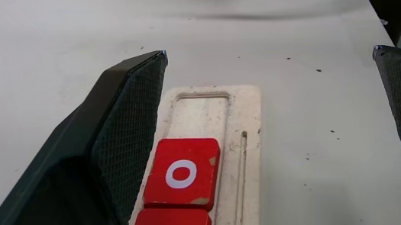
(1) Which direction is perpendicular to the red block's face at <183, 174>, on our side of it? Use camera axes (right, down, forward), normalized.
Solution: x=-0.26, y=-0.59, z=-0.77
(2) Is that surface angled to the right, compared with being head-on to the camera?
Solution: No.
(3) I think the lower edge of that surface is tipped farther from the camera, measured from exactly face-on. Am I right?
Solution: No.
